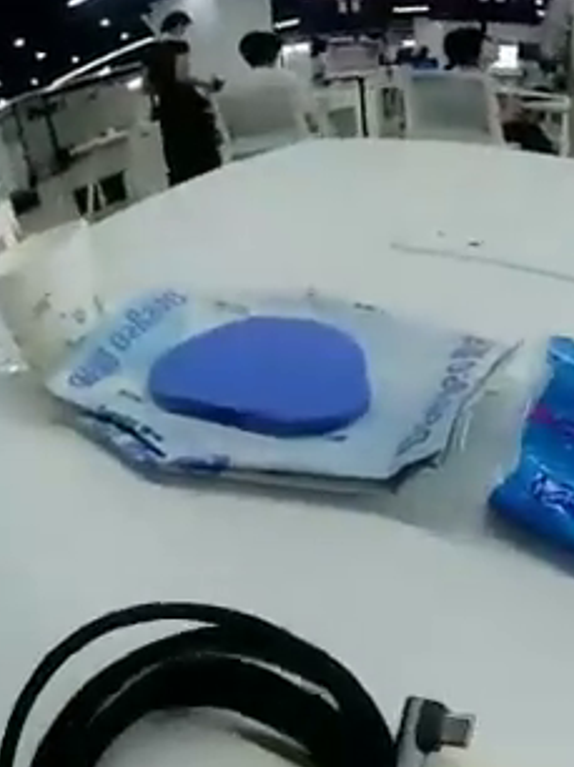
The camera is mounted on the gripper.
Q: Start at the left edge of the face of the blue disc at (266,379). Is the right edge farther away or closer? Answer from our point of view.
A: closer
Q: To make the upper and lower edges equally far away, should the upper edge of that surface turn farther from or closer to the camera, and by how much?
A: turn it 54° closer to the camera
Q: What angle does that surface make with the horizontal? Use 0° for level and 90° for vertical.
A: 4°
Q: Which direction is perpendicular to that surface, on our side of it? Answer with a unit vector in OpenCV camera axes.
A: x=-0.18, y=-0.79, z=-0.59
